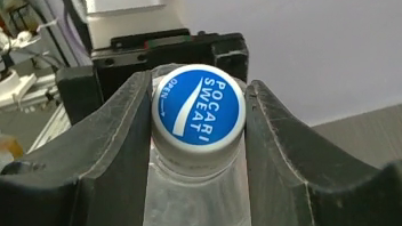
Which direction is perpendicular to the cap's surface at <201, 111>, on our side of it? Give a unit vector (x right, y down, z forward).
(0.09, -0.28, -0.95)
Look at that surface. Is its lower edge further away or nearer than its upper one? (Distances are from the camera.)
nearer
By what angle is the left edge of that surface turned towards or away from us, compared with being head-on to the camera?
6° towards us
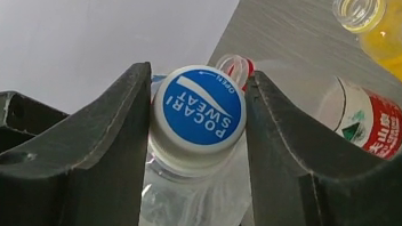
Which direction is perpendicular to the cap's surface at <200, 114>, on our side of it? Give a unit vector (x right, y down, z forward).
(0.20, -0.31, -0.93)
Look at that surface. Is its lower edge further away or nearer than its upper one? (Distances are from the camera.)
nearer
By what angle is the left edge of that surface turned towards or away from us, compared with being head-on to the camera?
12° towards us
